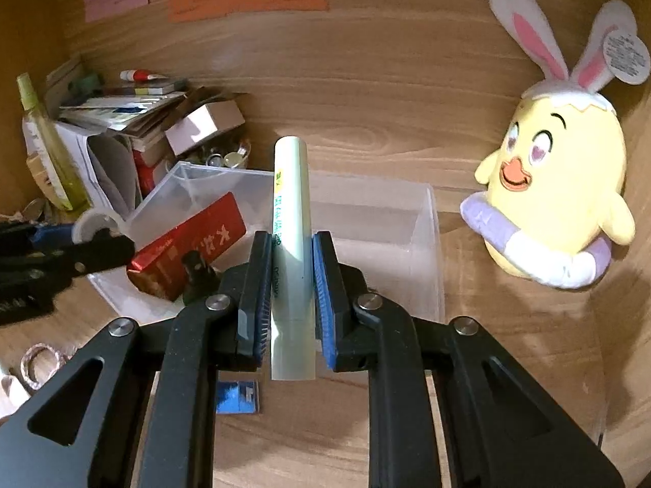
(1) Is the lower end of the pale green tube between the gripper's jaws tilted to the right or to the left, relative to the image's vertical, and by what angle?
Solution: to the right by 1°
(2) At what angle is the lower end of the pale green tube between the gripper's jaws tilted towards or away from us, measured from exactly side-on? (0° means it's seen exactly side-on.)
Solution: towards us by 23°
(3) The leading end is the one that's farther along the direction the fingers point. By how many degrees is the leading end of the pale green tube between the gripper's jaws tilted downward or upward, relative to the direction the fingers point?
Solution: upward by 38°
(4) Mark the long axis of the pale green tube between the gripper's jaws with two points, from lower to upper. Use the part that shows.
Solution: (295, 380) and (290, 136)
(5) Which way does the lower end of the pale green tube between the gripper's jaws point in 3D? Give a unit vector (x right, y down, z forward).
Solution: x=0.07, y=0.93, z=-0.37
